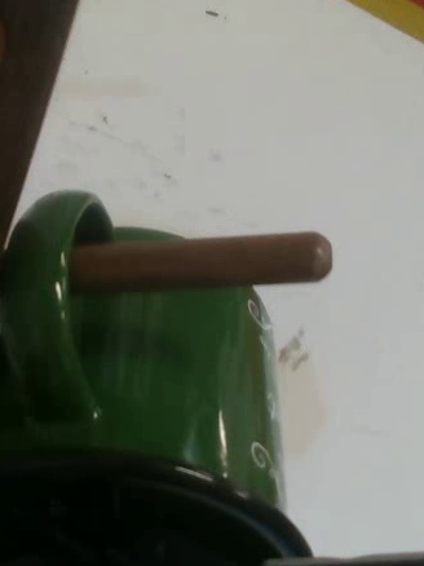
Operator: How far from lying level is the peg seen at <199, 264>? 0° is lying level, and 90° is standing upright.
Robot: 28 degrees
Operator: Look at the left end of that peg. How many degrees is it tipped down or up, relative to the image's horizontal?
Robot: 4 degrees down
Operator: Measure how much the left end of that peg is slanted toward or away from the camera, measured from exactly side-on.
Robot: 5 degrees away from the camera
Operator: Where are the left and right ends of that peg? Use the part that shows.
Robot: <71, 273> and <331, 255>
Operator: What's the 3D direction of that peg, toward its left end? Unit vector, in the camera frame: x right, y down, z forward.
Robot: x=-1.00, y=0.06, z=0.08
